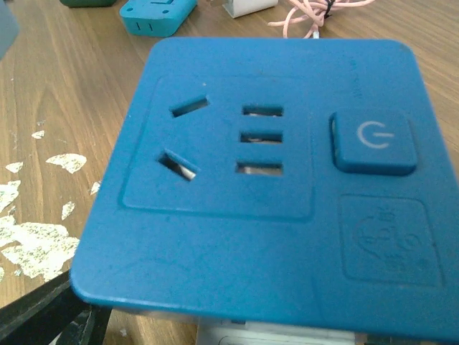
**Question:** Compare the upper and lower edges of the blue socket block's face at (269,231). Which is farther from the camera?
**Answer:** the upper edge

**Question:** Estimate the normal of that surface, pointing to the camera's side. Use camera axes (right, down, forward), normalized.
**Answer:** [-0.07, -0.48, -0.87]

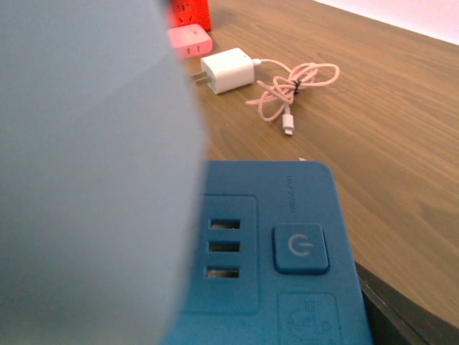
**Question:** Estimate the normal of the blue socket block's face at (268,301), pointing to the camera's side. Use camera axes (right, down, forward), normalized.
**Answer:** [0.02, -0.62, -0.78]

